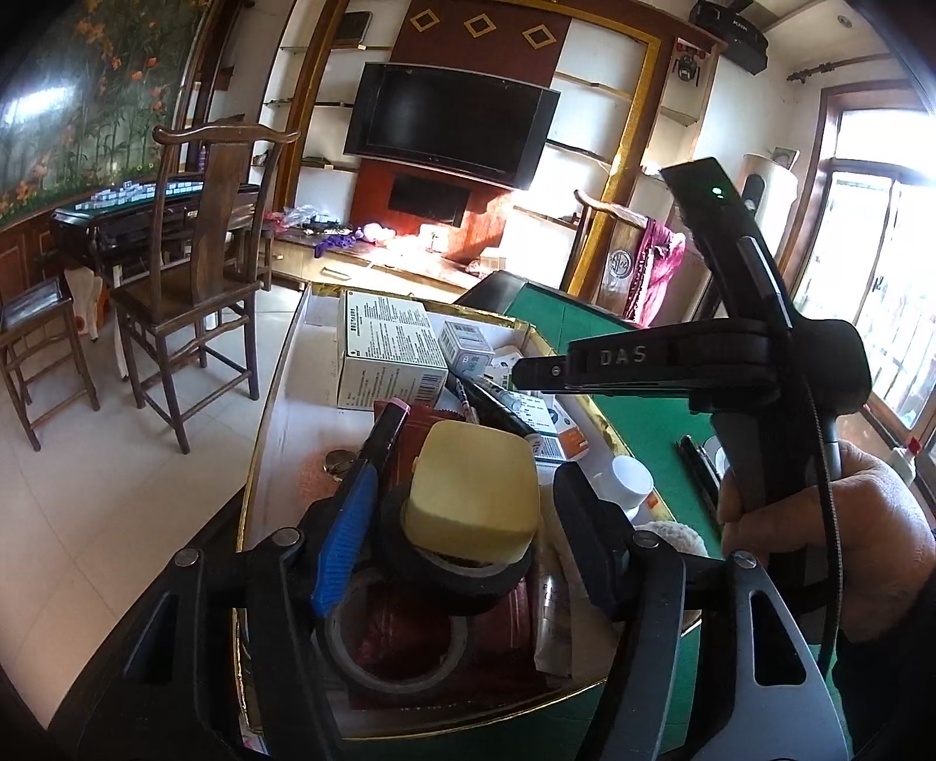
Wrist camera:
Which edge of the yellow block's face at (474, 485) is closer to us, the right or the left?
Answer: left
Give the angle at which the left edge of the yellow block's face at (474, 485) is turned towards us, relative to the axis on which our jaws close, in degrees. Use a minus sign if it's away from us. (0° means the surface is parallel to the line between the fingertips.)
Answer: 9
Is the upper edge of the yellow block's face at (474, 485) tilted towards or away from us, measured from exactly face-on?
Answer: away
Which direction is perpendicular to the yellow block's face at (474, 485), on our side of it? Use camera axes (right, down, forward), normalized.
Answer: [0.18, -0.74, -0.64]
